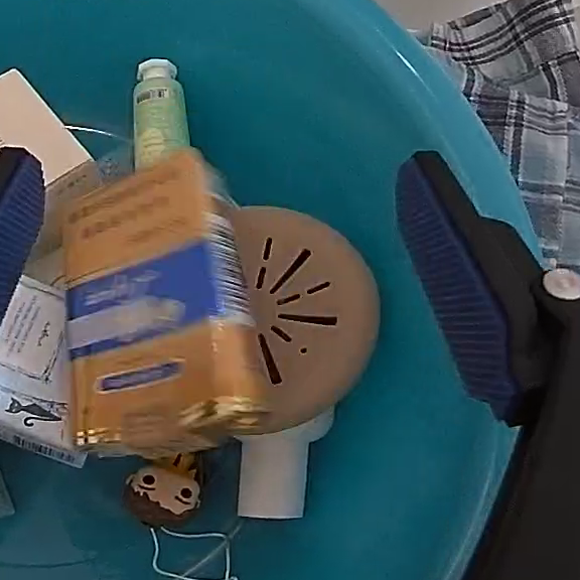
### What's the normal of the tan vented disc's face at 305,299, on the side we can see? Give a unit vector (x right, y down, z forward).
x=-0.01, y=-0.35, z=-0.94

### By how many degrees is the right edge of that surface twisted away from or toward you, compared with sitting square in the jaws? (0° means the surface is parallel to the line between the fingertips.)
6° toward me

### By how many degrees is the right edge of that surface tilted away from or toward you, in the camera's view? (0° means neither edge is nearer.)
1° away from me

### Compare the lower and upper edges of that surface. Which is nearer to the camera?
the lower edge

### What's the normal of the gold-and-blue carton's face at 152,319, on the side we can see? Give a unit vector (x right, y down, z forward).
x=-0.39, y=-0.35, z=-0.85

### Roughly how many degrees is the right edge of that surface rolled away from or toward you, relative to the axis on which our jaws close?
29° toward me

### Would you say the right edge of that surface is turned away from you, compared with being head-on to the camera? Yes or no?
no

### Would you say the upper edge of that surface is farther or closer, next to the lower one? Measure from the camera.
farther

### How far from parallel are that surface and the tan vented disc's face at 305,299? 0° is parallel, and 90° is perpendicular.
23°

